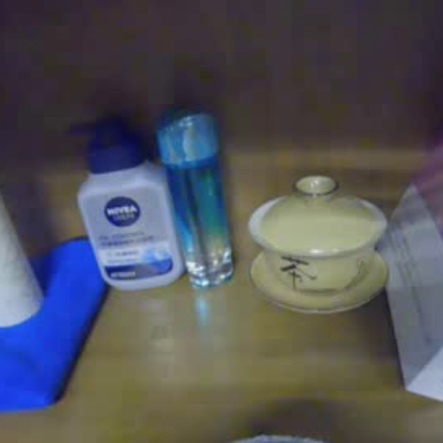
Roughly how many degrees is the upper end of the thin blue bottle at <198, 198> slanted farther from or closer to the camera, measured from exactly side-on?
Closer by 31 deg.

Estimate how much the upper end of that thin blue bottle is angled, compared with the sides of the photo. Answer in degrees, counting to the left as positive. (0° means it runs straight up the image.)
10

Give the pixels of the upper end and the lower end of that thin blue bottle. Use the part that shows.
<183, 110> and <215, 286>

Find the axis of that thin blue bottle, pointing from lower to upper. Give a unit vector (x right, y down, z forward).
[-0.12, -0.83, -0.54]

